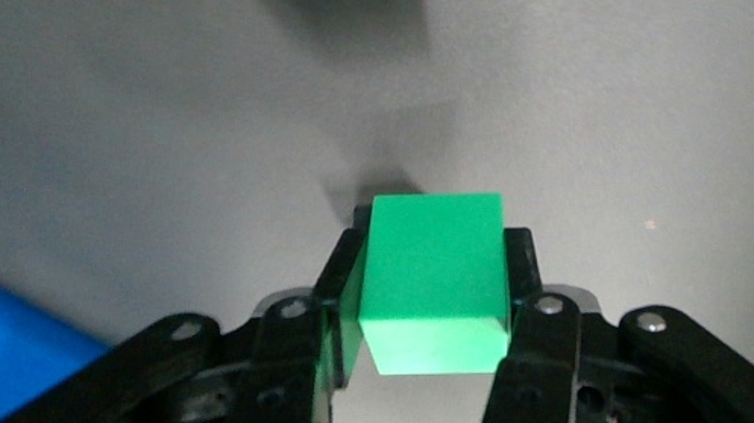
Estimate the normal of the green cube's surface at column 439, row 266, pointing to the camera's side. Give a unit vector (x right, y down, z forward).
x=-0.16, y=-0.49, z=-0.86
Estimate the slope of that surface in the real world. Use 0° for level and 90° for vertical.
88 degrees
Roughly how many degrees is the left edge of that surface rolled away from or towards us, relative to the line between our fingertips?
1 degree away from us
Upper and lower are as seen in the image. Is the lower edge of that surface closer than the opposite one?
Yes
